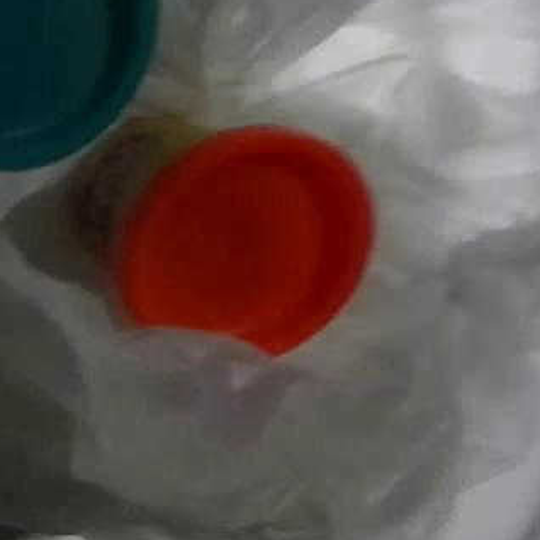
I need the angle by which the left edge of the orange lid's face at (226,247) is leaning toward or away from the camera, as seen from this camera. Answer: toward by 28°
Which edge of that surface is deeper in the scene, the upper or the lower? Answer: lower
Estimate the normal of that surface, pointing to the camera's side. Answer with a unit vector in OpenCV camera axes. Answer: x=0.48, y=0.25, z=-0.84
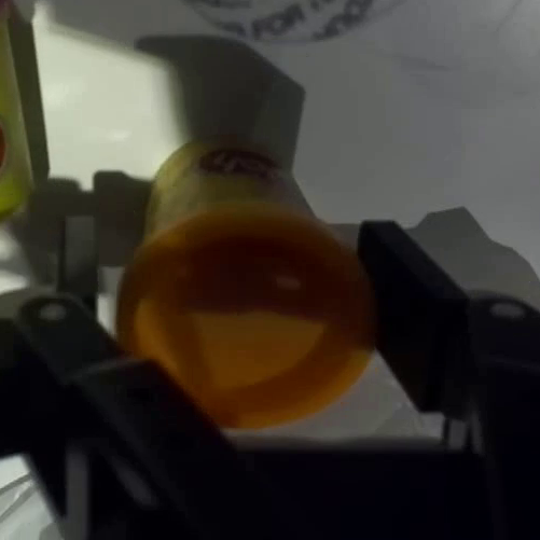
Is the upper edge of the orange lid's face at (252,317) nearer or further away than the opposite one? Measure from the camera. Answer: nearer
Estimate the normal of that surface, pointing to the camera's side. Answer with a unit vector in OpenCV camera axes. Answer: x=0.08, y=0.40, z=-0.91
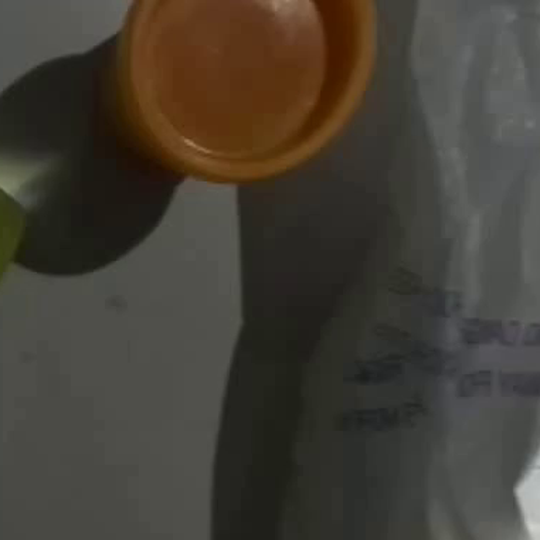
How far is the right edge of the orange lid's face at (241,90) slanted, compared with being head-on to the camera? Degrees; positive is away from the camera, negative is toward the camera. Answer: 19
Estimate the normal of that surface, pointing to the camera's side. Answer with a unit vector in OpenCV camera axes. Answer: x=0.36, y=0.05, z=-0.93
